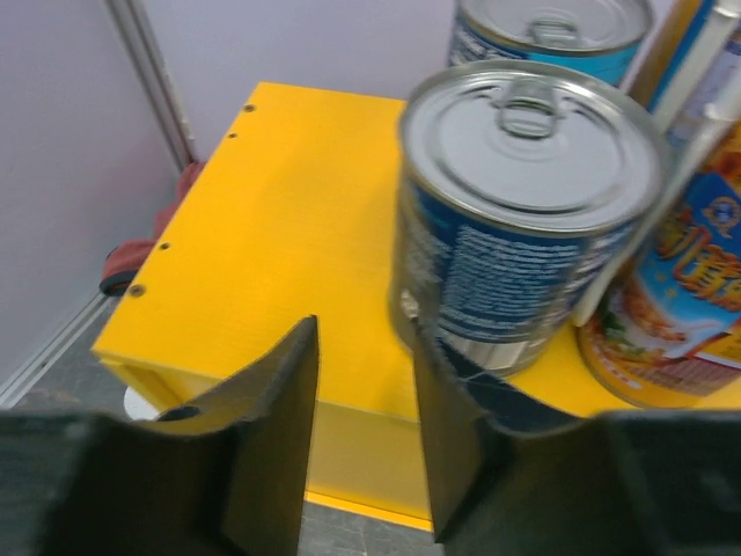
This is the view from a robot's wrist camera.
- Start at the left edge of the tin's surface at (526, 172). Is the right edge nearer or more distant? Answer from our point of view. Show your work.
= Normal (right, down, forward): (0.08, -0.58, -0.81)
Result: More distant.
